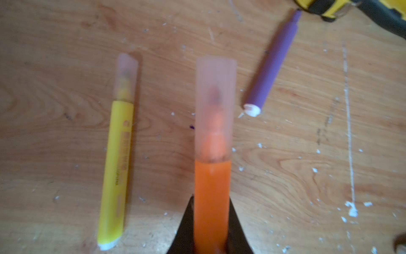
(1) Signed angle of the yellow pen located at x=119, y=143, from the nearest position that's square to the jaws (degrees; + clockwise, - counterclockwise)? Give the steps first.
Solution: Ends: upper x=129, y=55; lower x=107, y=249
Axis, lower to upper (right, down, forward): (0.04, -0.99, 0.10)
Fingers: (0.01, -0.48, 0.88)
Result: 3
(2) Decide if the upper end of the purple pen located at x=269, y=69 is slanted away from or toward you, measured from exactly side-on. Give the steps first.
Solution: Ends: upper x=297, y=9; lower x=247, y=114
Axis, lower to upper (right, down, forward): (0.49, -0.86, 0.16)
Result: away
